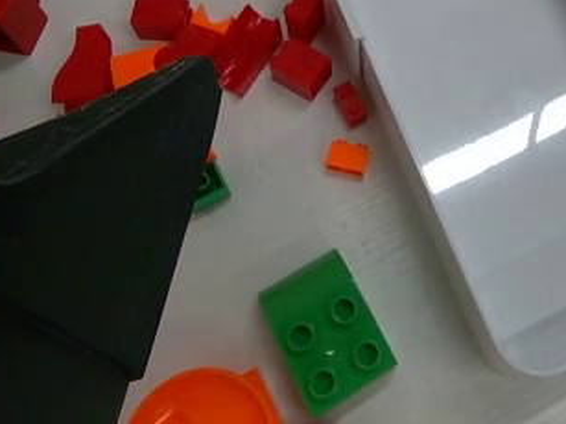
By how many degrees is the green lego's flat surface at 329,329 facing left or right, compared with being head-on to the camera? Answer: 4 degrees left
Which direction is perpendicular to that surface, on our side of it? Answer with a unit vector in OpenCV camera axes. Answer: [-0.12, -0.25, -0.96]
